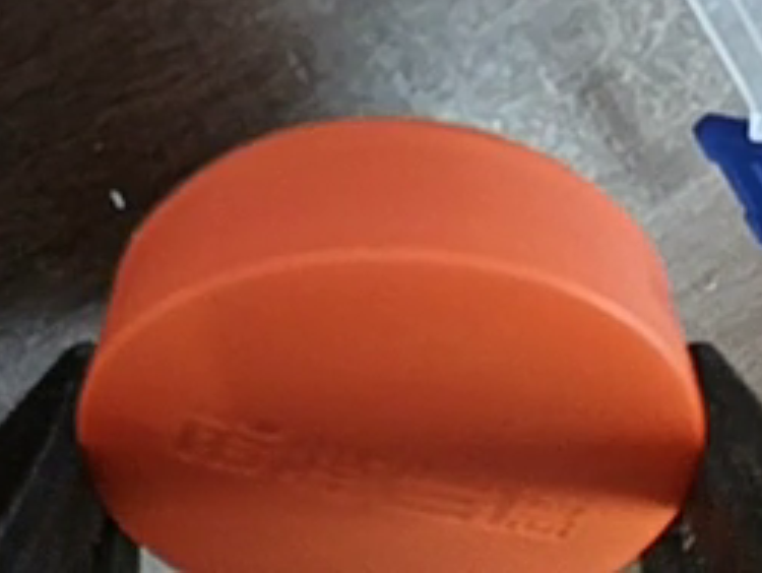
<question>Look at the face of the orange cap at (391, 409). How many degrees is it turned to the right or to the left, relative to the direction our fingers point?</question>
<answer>0°</answer>
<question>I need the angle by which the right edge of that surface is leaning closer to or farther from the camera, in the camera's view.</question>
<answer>0°</answer>
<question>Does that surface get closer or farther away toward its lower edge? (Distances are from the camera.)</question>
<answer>Farther away</answer>
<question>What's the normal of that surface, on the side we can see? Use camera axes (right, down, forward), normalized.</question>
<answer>[-0.01, 0.63, -0.77]</answer>
